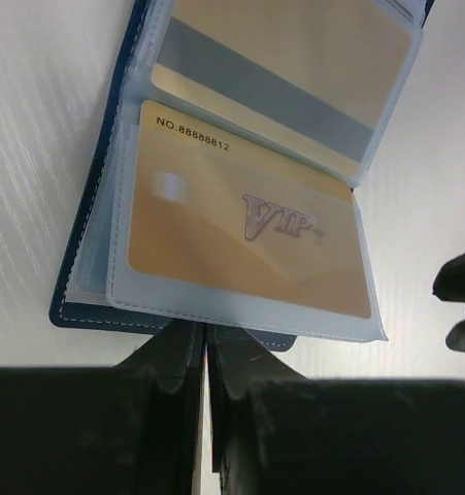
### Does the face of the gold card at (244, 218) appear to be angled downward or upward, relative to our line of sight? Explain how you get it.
Normal (right, down, forward): [0.55, -0.34, -0.76]
Result: Up

